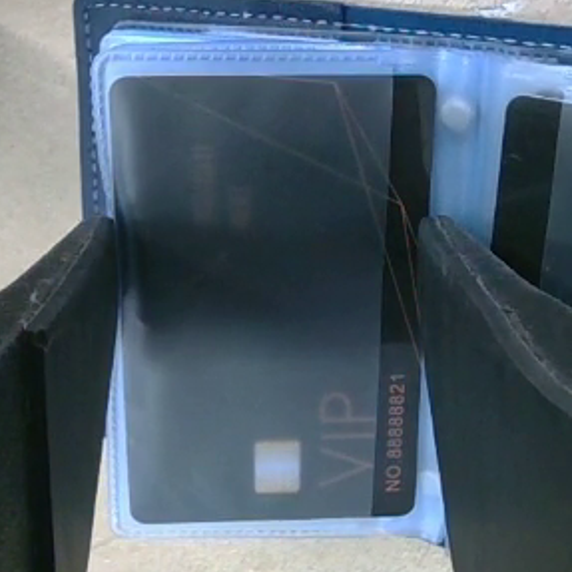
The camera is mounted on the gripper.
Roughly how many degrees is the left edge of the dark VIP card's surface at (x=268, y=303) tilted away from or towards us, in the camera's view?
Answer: 0 degrees
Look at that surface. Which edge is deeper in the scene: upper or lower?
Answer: The lower edge
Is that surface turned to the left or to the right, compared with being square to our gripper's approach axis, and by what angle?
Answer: 1 degree to the right
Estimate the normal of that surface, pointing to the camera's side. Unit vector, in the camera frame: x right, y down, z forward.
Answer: [0.03, 0.41, -0.91]
